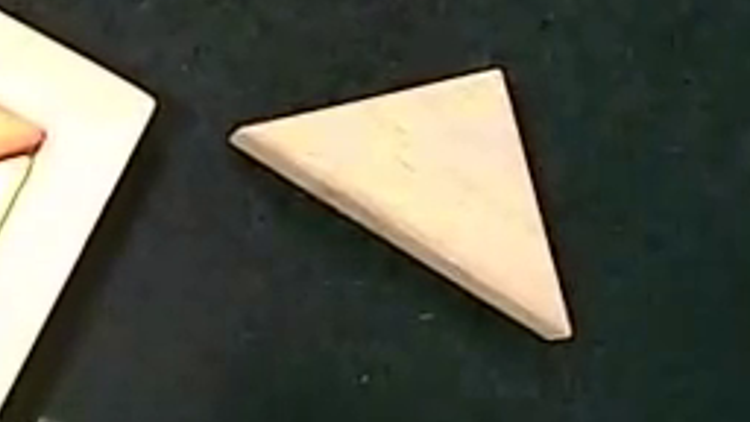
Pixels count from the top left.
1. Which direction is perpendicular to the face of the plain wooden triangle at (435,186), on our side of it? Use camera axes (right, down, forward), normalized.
x=0.26, y=-0.07, z=-0.96
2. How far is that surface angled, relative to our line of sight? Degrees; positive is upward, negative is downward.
5
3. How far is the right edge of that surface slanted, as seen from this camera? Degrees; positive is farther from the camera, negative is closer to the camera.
17
